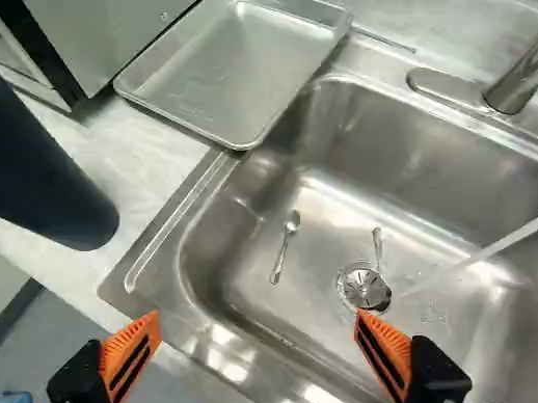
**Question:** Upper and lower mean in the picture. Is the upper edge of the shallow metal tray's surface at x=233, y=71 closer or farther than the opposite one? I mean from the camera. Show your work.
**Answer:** Normal (right, down, forward): [0.03, -0.54, -0.84]
Result: farther

